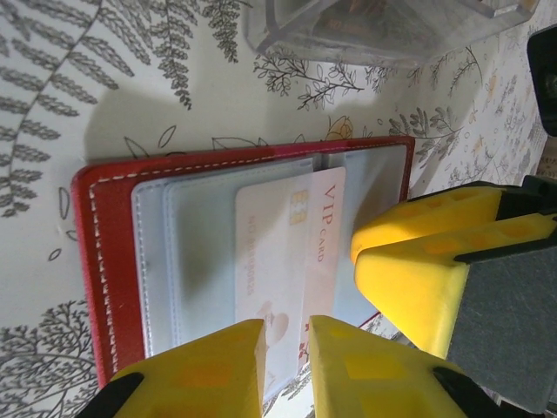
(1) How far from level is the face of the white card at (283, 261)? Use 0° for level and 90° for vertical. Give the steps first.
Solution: Normal (right, down, forward): x=0.70, y=0.26, z=-0.66
Up: x=0.70, y=0.26, z=-0.66
Result: 0°.
